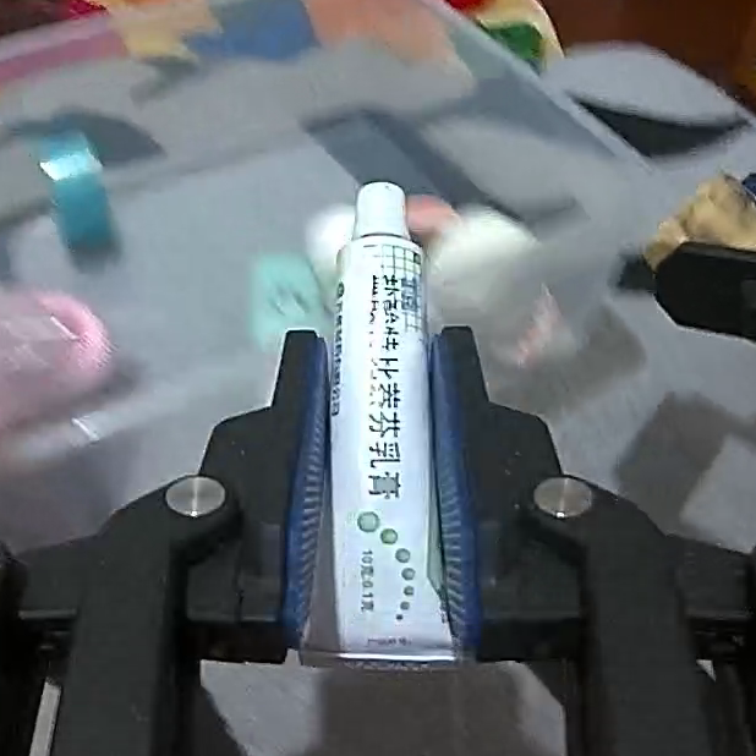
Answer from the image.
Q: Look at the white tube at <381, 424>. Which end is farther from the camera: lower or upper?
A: the upper end
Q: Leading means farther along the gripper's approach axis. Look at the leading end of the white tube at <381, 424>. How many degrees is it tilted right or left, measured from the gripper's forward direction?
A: left by 1°
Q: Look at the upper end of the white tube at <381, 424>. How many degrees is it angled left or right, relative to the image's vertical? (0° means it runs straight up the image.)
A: left by 1°
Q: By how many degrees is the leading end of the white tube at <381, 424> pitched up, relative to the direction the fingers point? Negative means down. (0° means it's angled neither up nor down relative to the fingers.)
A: 29
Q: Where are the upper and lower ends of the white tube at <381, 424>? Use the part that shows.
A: <376, 182> and <387, 662>
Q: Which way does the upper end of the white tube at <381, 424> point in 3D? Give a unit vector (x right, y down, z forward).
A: [-0.02, -0.87, 0.49]
